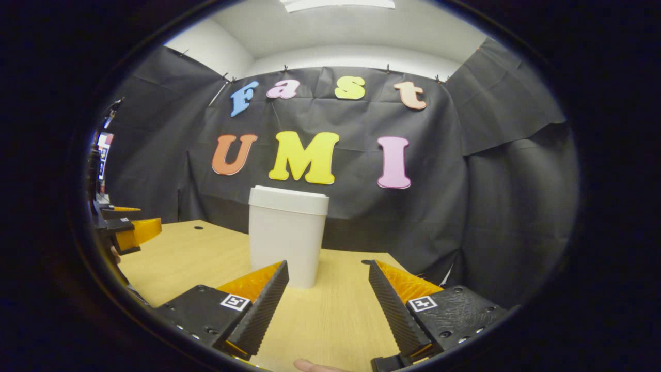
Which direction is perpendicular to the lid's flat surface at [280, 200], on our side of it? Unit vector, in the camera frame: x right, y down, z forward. (-0.01, -0.06, -1.00)
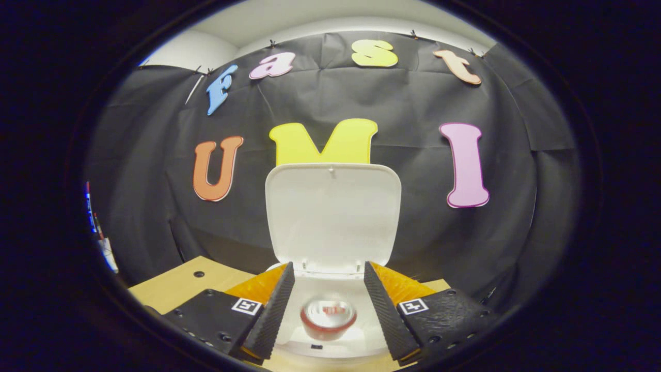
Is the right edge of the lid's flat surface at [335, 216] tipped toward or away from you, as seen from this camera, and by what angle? 5° toward.
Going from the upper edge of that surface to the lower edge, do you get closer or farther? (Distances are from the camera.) Farther.
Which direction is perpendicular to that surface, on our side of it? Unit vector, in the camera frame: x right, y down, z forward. (-0.11, 0.17, -0.98)
